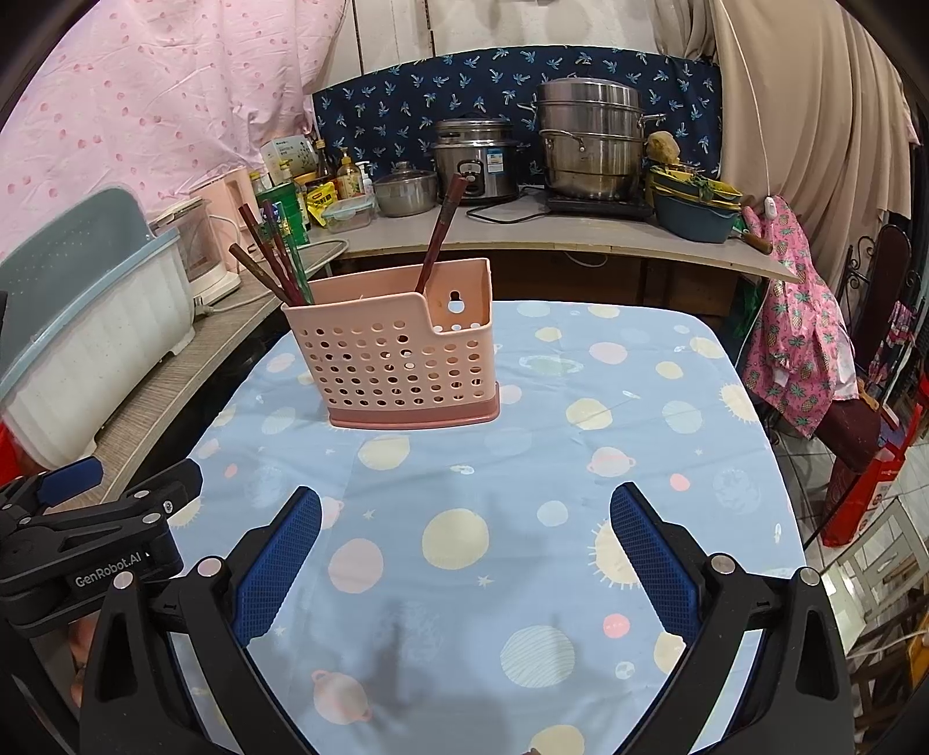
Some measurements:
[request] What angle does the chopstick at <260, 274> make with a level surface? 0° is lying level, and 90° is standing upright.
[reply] 67°
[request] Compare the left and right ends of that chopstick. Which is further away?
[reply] right
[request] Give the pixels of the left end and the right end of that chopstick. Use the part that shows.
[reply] <231, 245> and <290, 303>
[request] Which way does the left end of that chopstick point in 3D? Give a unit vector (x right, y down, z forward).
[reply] (-0.36, -0.49, -0.80)
